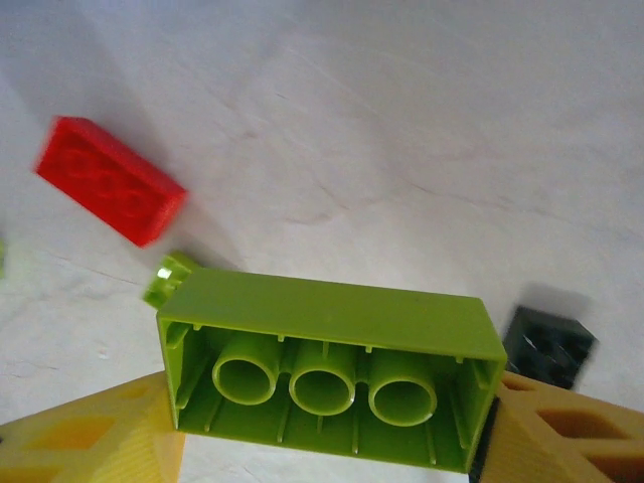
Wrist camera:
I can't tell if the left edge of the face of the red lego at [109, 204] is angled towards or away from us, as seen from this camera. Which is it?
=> Away from us
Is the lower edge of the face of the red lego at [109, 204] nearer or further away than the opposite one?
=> Further away
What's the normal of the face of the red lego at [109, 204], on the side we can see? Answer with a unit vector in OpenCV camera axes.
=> x=-0.09, y=0.21, z=-0.97
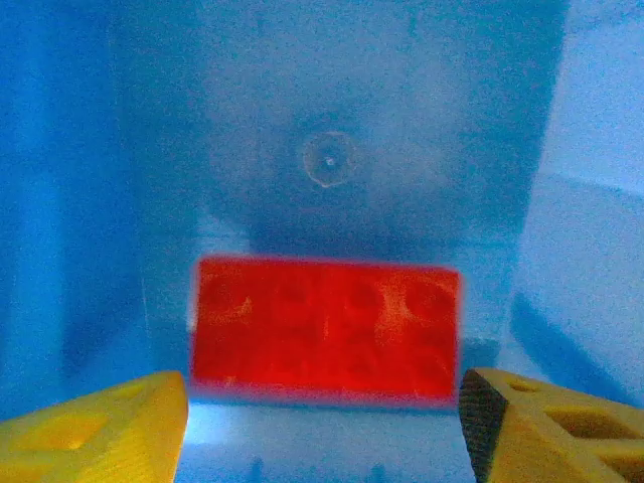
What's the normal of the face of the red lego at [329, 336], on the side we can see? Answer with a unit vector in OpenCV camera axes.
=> x=0.01, y=-0.03, z=-1.00
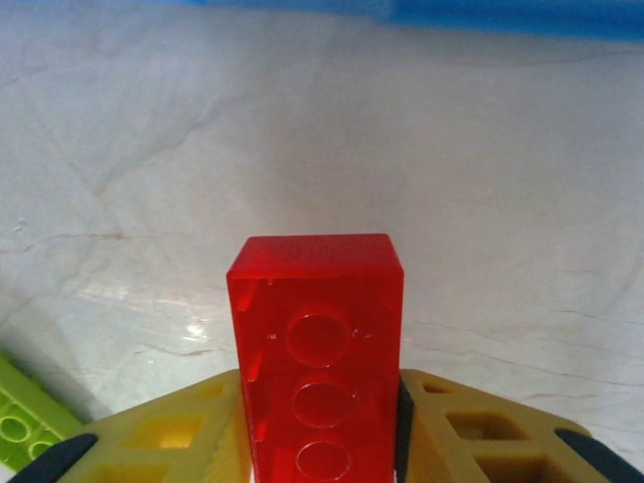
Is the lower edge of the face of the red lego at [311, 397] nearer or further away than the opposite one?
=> Further away
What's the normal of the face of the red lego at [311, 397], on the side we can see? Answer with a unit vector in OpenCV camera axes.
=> x=0.03, y=0.31, z=-0.95
